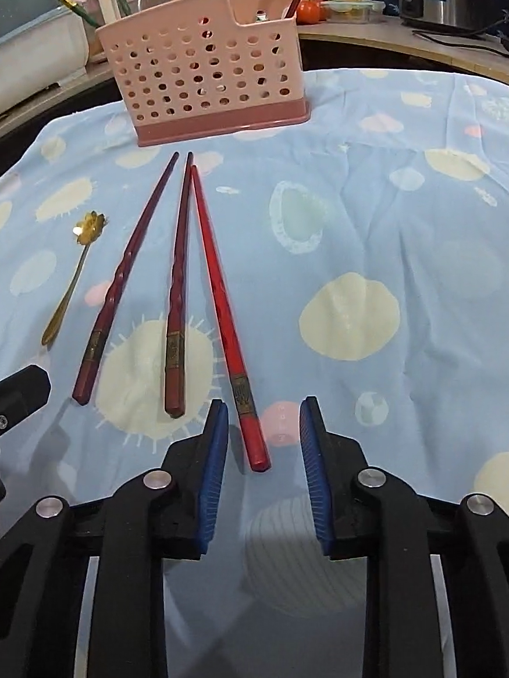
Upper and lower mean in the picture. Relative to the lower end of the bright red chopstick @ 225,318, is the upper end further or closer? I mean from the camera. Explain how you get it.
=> Ends: upper 193,164; lower 261,471
Axis, lower to upper (right, down, forward): (-0.22, -0.78, 0.59)
Result: further
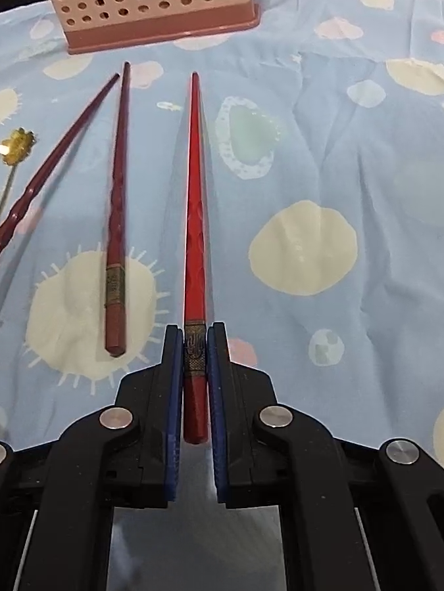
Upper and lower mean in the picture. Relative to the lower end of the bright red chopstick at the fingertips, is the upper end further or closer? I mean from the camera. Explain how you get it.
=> Ends: upper 194,73; lower 196,443
Axis, lower to upper (right, down, forward): (-0.05, -0.76, 0.65)
Result: further
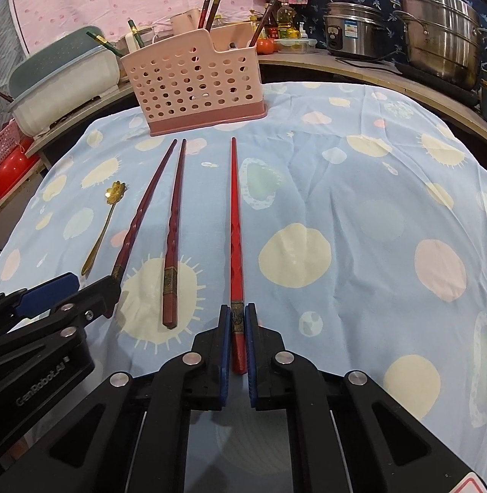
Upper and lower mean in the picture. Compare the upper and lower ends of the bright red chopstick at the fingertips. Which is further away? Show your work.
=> Ends: lower 239,374; upper 233,137
Axis, upper to lower (right, down, forward): (0.04, 0.76, -0.65)
Result: upper
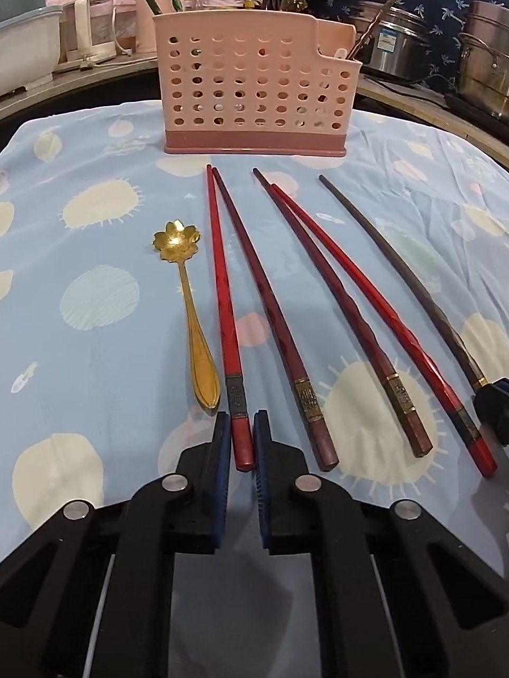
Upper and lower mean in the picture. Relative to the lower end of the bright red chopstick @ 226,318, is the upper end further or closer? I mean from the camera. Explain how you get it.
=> Ends: upper 208,164; lower 246,471
Axis, lower to upper (right, down, forward): (-0.15, -0.83, 0.54)
Result: further
